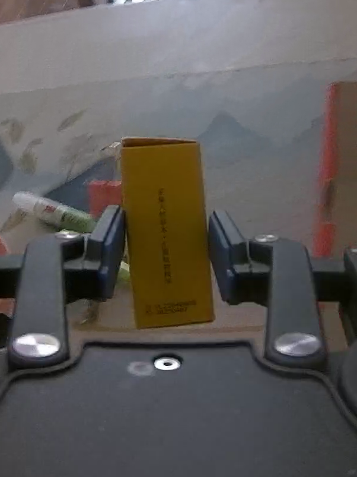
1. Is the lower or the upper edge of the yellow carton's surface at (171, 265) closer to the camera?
upper
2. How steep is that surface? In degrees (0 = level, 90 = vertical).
43 degrees
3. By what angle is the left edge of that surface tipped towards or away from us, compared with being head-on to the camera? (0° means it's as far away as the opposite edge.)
4 degrees towards
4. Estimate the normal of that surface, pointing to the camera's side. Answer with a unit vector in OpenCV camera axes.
(0.09, 0.17, -0.98)
